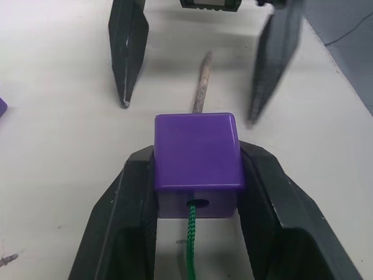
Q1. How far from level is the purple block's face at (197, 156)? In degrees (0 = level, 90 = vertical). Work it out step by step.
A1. Normal (right, down, forward): [-0.02, -0.51, -0.86]
Up: [0.06, -0.57, -0.82]
Result: 6 deg.

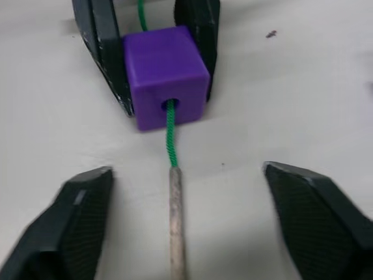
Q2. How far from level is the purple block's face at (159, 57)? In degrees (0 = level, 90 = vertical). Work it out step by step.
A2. Normal (right, down, forward): [0.05, -0.52, -0.85]
Up: [0.02, -0.51, -0.86]
Result: 2 deg.

